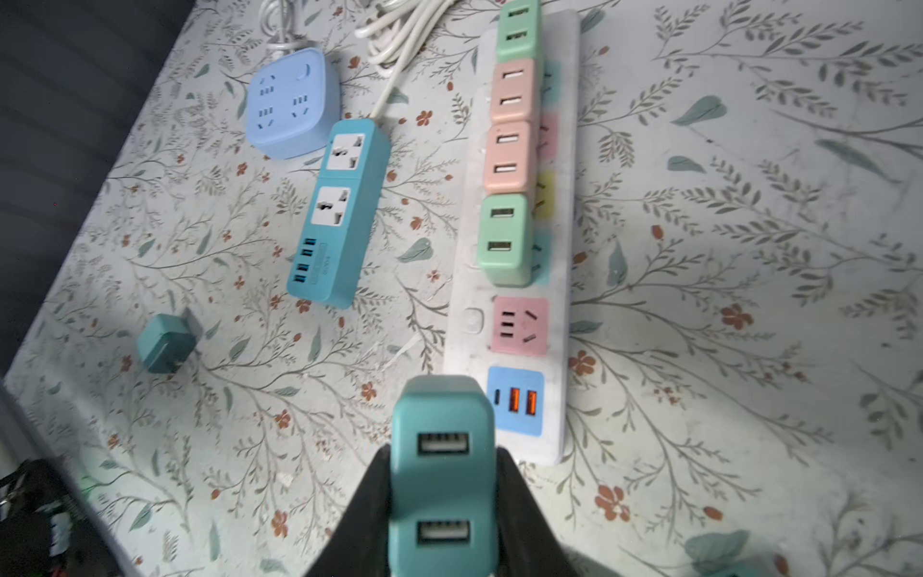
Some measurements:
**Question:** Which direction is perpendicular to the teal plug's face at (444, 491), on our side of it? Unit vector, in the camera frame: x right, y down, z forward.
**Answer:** (0.09, -0.12, -0.99)

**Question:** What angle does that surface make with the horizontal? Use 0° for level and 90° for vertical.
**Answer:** 23 degrees

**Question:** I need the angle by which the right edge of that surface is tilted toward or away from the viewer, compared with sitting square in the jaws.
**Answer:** 2 degrees away

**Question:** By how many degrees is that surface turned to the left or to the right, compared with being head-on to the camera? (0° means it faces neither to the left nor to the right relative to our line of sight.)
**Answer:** 2 degrees right

